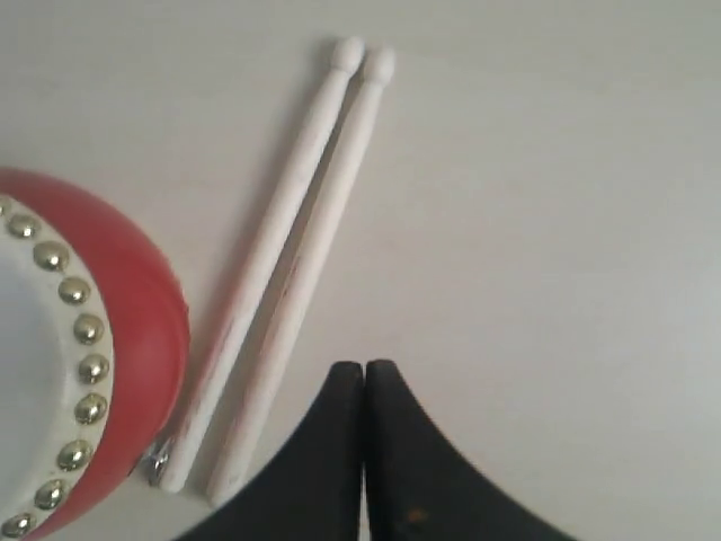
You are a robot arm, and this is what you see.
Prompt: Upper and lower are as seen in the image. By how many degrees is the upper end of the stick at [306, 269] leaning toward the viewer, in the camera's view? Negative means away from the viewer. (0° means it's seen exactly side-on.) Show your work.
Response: Ends: upper [387, 48]; lower [218, 506]
Axis, lower to upper (right, down, forward): x=0.35, y=-0.94, z=-0.05
Result: 5

